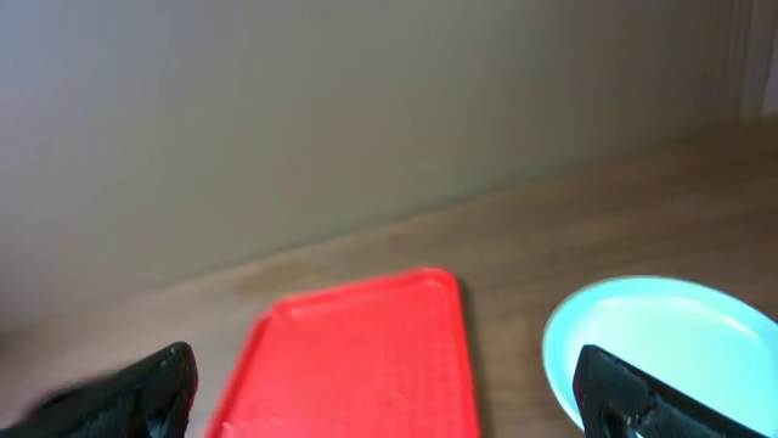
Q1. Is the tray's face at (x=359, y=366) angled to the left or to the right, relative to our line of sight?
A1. Left

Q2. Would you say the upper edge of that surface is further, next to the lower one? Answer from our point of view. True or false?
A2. True

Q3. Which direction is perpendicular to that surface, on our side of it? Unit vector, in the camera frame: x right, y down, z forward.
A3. [-0.32, -0.81, -0.49]

